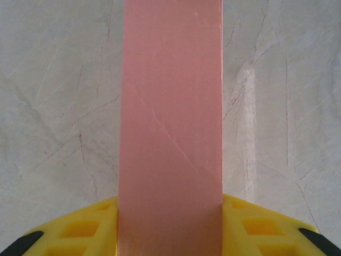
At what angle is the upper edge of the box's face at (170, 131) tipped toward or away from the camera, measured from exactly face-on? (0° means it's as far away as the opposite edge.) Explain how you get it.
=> Normal (right, down, forward): (0.02, -0.07, -1.00)
Result: 3° away from the camera
